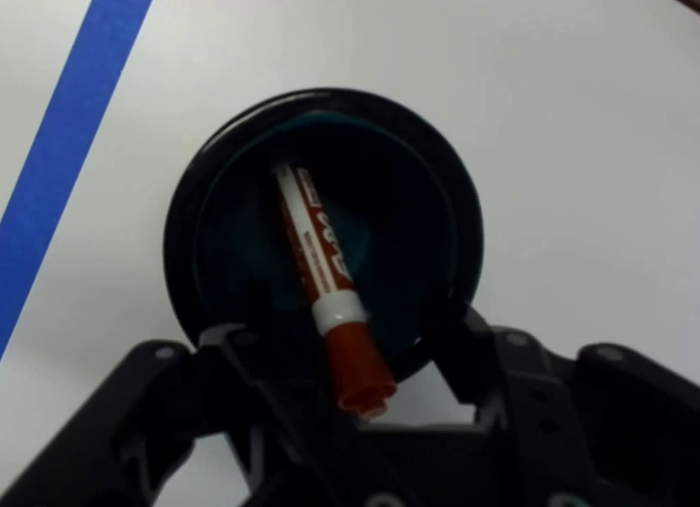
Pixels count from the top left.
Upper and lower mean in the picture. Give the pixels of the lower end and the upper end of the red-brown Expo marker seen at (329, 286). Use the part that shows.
(372, 417) and (289, 163)
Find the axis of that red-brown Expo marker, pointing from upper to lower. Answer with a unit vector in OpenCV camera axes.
[0.29, 0.79, -0.54]
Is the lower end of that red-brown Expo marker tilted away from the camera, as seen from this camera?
nope
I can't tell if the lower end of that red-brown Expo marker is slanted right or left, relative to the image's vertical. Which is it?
right
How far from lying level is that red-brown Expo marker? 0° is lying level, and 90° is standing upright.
46°
